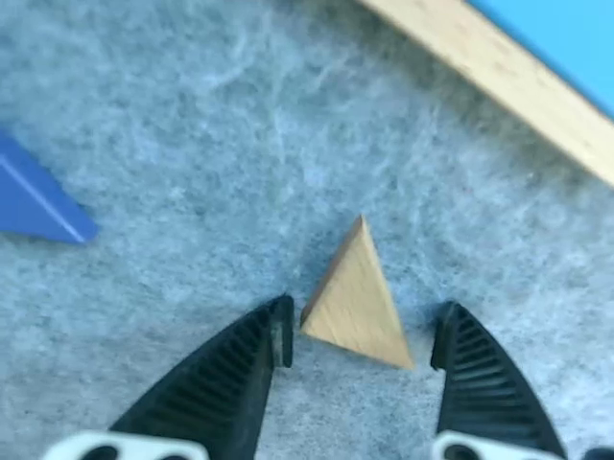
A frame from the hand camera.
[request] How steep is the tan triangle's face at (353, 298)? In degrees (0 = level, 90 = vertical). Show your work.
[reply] Normal (right, down, forward): [0.07, 0.30, -0.95]
Up: [0.00, 0.46, -0.89]
Result: 11°
